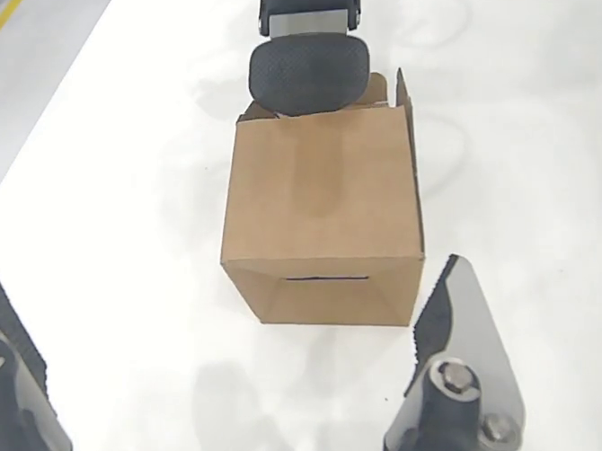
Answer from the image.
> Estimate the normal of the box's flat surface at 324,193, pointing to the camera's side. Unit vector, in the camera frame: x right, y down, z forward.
(-0.12, -0.49, -0.86)
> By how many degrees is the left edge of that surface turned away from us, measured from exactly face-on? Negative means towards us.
5
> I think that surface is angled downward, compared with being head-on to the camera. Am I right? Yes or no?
no
